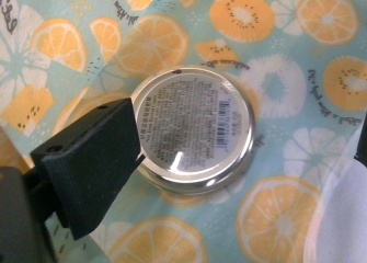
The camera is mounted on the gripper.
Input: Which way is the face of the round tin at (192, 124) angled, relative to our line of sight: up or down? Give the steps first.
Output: Normal (right, down, forward): (-0.11, -0.30, -0.95)
Result: up
